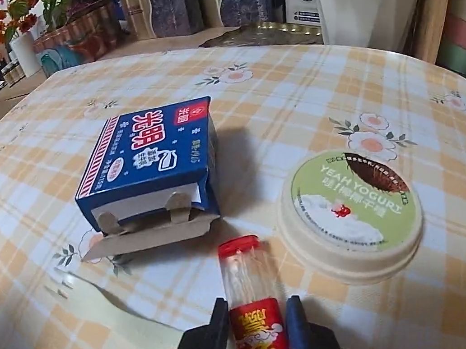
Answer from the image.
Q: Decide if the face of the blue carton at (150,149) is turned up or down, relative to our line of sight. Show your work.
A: Normal (right, down, forward): x=-0.15, y=-0.73, z=-0.67
Result: up
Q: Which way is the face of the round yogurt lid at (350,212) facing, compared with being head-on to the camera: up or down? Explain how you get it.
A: Normal (right, down, forward): x=-0.14, y=-0.70, z=-0.70
Result: up
